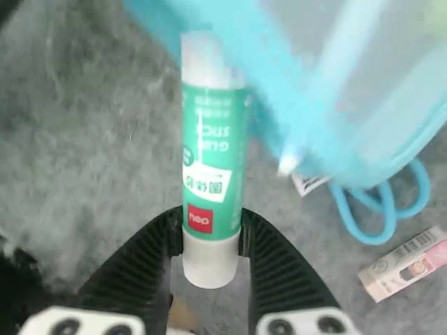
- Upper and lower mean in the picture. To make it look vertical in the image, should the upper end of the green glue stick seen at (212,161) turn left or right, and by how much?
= 0 degrees.
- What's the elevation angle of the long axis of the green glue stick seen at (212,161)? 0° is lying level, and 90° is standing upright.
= 1 degree.
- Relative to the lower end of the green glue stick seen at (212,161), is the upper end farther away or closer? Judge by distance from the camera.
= Closer.
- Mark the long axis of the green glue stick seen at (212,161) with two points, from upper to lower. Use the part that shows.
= (211,31) and (212,288)
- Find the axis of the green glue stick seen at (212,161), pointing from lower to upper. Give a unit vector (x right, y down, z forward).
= [0.01, -0.90, -0.43]
